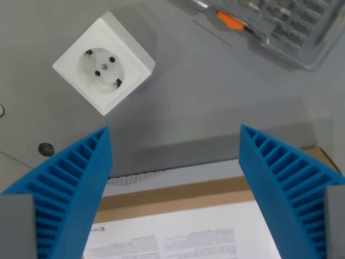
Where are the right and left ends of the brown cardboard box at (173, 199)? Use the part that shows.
(251, 187) and (93, 211)
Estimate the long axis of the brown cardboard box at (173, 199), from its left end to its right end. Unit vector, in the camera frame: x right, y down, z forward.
[0.99, -0.16, -0.06]
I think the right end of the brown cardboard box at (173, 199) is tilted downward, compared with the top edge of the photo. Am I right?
No.
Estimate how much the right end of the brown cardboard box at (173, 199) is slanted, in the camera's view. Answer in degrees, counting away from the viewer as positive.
-5
